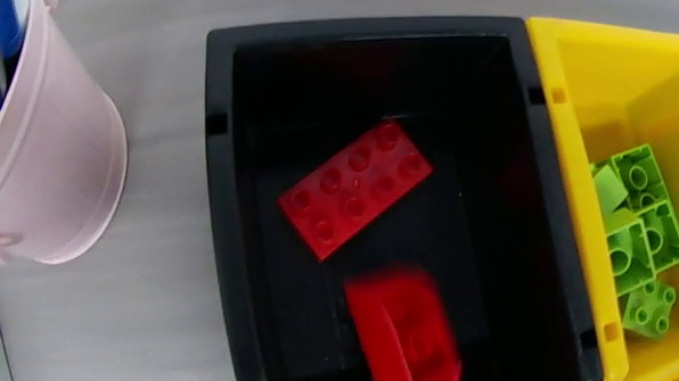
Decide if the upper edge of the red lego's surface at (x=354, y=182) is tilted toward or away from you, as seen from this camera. away from me
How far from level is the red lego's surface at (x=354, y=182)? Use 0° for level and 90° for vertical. 9°
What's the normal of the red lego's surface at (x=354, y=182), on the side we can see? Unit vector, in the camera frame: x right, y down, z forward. (0.00, -0.14, -0.99)
